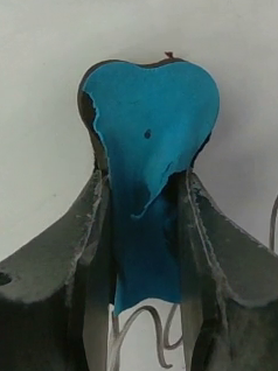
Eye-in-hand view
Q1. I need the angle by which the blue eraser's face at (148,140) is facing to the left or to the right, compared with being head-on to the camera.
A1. 8° right

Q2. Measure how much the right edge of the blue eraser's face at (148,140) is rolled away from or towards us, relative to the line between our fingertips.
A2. 8° away

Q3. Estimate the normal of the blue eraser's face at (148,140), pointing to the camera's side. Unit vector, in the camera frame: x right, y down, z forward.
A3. [0.12, 0.08, -0.99]

